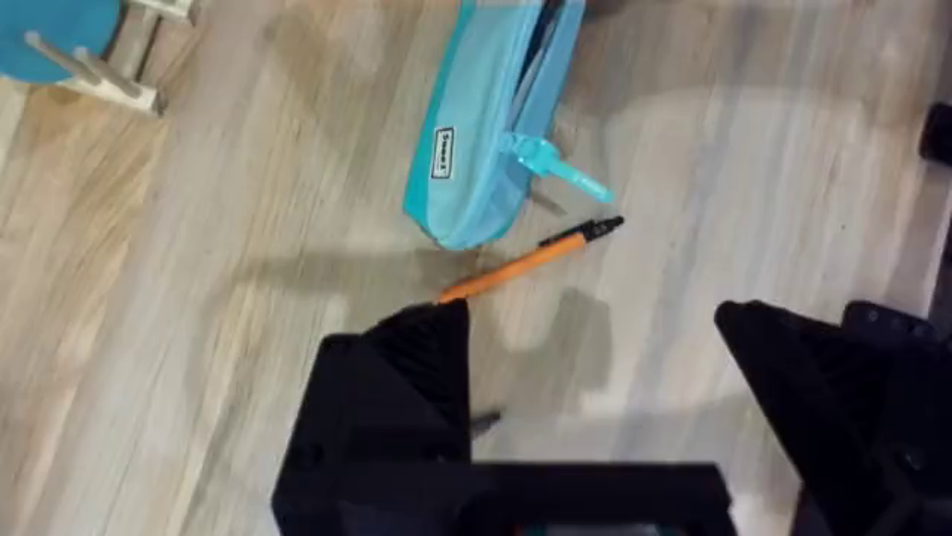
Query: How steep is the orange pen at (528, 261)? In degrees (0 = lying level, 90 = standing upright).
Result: 0°
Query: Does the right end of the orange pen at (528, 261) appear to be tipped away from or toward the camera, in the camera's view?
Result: Away from the camera
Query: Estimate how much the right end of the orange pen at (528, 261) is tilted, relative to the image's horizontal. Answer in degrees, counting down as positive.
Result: -26
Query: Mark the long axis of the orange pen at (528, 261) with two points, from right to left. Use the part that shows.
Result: (622, 216) and (438, 304)
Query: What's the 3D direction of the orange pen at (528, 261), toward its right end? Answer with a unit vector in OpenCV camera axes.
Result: x=0.90, y=-0.42, z=0.13
